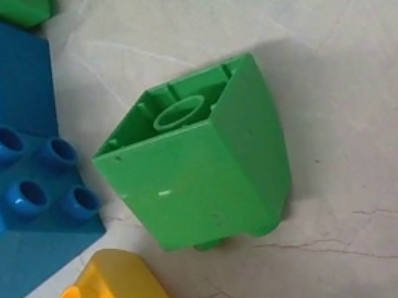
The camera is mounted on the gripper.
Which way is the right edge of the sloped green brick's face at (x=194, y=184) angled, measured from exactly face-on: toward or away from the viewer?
toward
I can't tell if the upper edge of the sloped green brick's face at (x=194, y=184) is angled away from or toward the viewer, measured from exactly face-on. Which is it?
toward
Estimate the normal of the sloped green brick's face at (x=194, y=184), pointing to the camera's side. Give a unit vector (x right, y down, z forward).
x=-0.30, y=0.55, z=-0.78
